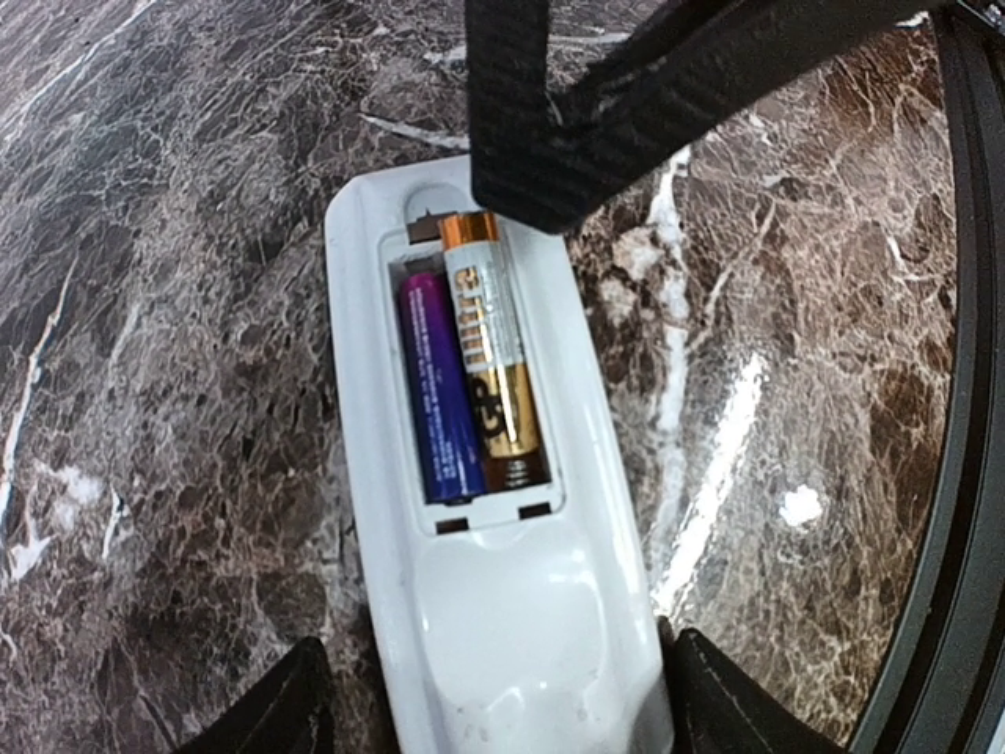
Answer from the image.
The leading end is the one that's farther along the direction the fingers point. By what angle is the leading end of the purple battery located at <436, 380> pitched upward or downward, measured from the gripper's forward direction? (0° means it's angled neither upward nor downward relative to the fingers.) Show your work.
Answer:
Ends: upper <419, 258>; lower <455, 502>
Axis, lower to upper (right, down, forward): (-0.18, -0.94, 0.30)
Fingers: (-0.02, -0.40, 0.92)
Result: upward by 49 deg
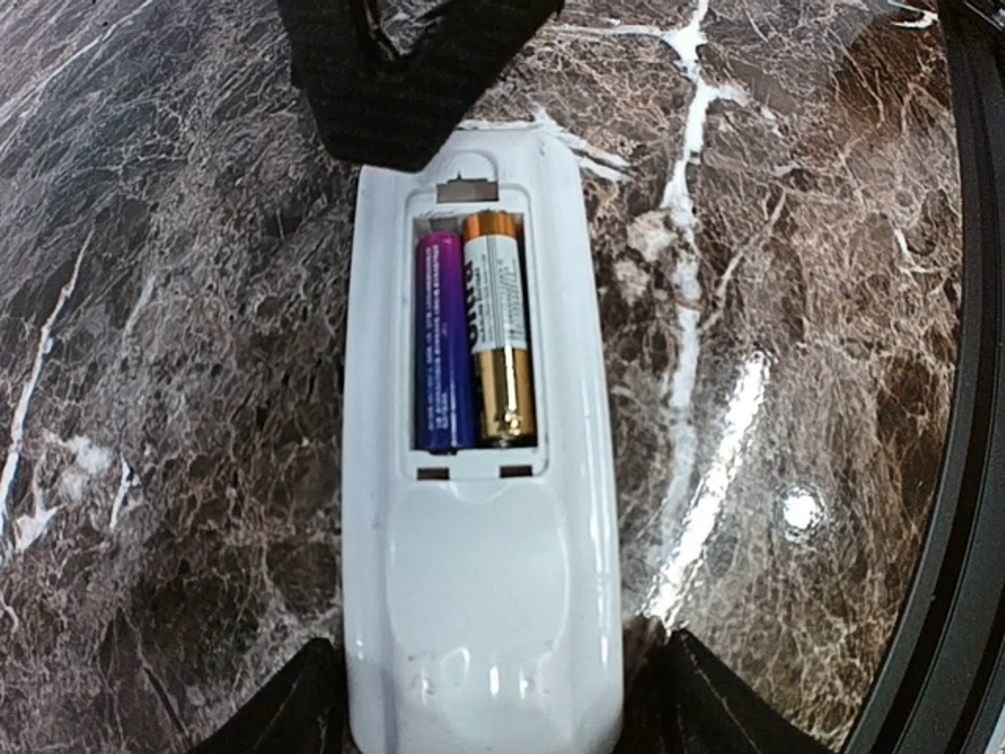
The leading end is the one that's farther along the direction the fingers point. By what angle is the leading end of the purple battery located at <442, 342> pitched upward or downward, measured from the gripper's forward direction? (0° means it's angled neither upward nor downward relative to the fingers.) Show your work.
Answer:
Ends: upper <439, 233>; lower <447, 451>
Axis, lower to upper (right, down, forward): (-0.06, -0.96, 0.27)
Fingers: (-0.02, -0.40, 0.92)
Result: upward by 51 deg
